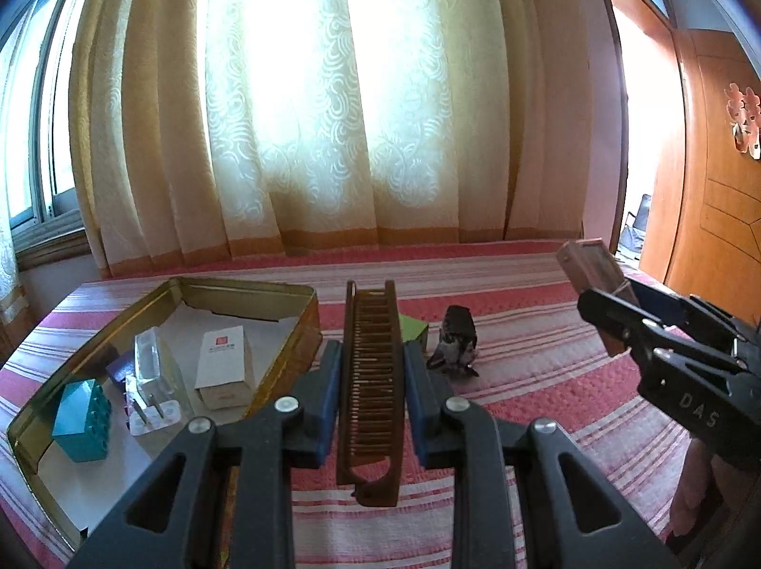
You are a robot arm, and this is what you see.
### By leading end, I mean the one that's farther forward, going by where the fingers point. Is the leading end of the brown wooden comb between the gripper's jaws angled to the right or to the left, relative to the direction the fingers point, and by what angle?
2 degrees to the right.

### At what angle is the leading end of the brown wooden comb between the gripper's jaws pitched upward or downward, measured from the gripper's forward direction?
34 degrees upward.

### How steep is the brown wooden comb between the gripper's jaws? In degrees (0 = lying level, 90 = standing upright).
23 degrees.

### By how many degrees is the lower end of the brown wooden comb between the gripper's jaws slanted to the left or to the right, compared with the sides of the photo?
2 degrees to the left.

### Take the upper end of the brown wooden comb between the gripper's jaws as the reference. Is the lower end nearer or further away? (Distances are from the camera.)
Nearer.

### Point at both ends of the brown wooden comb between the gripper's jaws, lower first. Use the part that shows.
(368, 507) and (375, 280)

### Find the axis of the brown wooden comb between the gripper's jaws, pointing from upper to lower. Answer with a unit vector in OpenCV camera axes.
x=-0.01, y=0.77, z=-0.63

